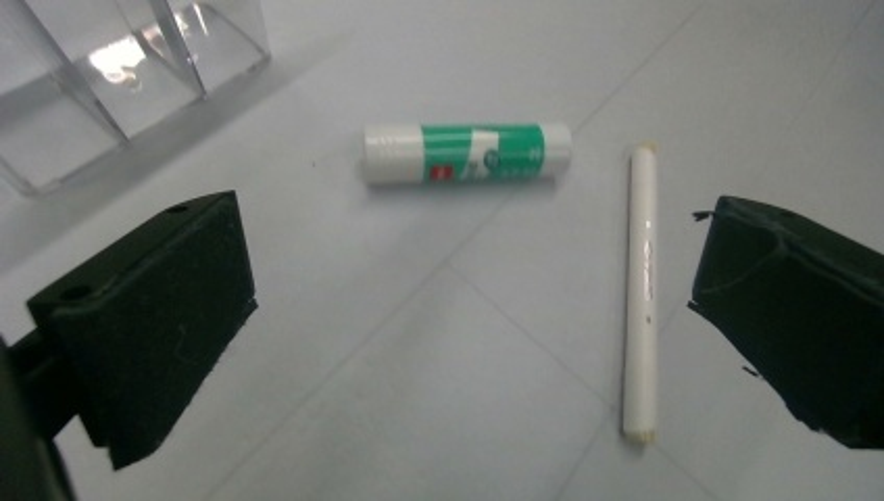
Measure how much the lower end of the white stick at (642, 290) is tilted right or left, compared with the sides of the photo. 1 degree left
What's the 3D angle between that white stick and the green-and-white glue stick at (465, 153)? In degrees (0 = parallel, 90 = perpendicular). 70 degrees
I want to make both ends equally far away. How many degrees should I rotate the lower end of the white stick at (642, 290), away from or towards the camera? turn it 27 degrees away from the camera
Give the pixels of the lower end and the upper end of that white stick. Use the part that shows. (640, 443) and (643, 145)
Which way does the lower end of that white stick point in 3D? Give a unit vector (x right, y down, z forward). (-0.21, 0.87, -0.45)
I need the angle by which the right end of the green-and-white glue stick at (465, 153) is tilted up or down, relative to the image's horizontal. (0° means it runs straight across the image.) 1 degree up
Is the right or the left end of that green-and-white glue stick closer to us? the left end
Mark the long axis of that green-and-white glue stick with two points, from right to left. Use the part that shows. (570, 151) and (362, 155)
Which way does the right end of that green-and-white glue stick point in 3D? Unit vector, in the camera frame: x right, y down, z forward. (0.98, -0.06, 0.20)
